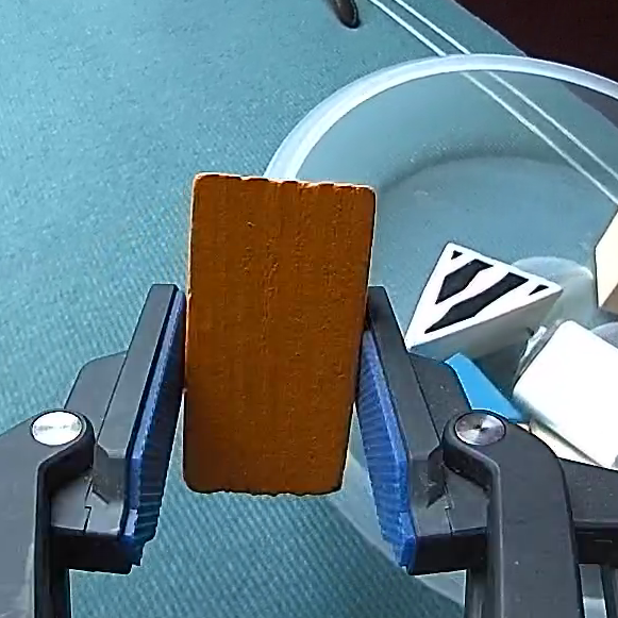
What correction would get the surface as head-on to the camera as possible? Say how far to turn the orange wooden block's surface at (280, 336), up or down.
Turn it up by 20°

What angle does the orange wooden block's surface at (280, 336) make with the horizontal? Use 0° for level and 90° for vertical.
49°

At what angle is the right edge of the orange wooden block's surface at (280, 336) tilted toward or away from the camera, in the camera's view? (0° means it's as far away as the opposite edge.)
Away by 3°

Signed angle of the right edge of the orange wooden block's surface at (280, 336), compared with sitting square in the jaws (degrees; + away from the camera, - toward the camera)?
0

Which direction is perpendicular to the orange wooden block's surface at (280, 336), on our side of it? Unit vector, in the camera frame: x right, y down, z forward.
[0.09, 0.30, -0.95]

